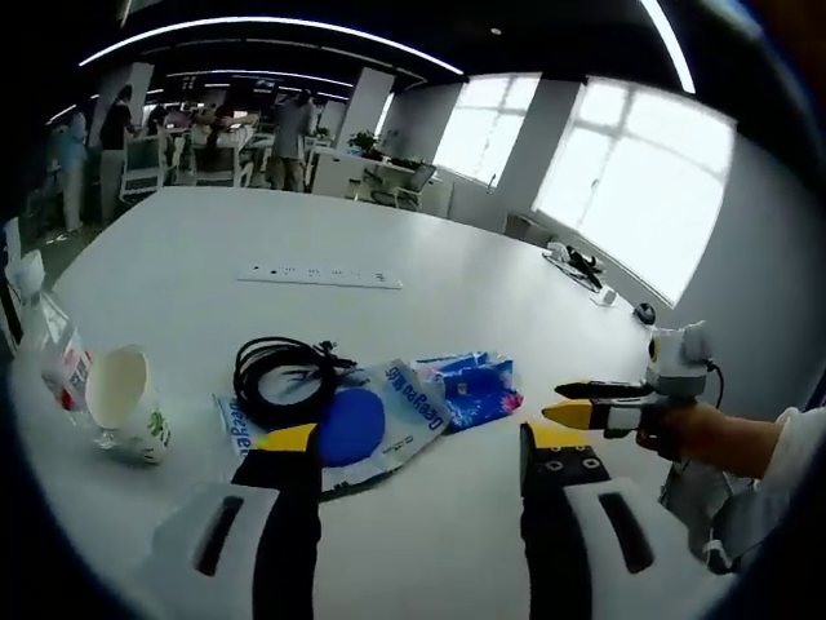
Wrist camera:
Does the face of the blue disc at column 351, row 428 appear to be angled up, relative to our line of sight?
yes
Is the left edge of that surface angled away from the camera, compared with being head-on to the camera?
no
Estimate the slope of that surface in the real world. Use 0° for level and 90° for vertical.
1°
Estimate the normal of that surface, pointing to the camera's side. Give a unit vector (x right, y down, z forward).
[0.32, -0.80, -0.52]
